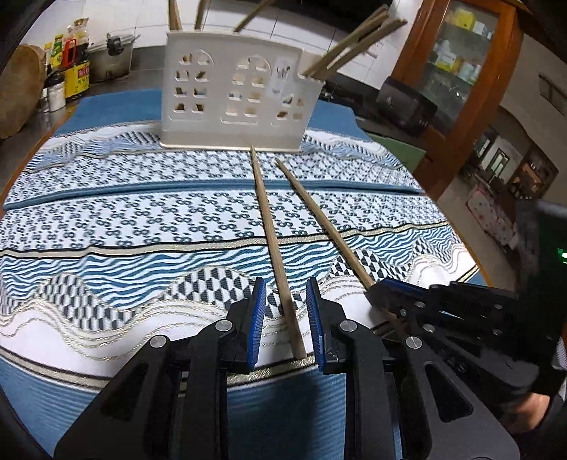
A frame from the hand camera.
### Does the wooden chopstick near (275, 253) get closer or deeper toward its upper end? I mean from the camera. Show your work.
Ends: upper (251, 146); lower (301, 358)
Axis, lower to upper (right, down, forward): [-0.22, -0.79, 0.58]
Result: deeper

